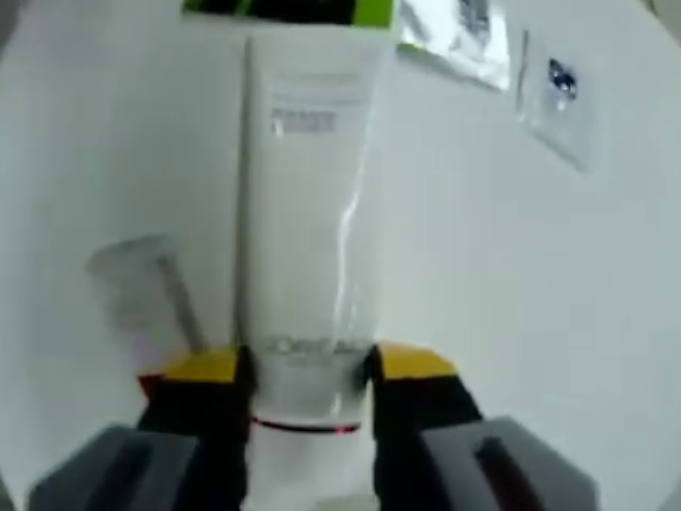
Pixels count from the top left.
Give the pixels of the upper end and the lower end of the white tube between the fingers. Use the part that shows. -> column 306, row 26 and column 313, row 424
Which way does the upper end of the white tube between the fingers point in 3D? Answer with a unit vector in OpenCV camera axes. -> [-0.03, -1.00, 0.03]
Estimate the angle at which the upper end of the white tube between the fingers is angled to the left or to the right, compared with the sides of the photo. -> 1 degree to the left
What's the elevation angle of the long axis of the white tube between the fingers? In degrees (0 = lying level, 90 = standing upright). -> 8 degrees
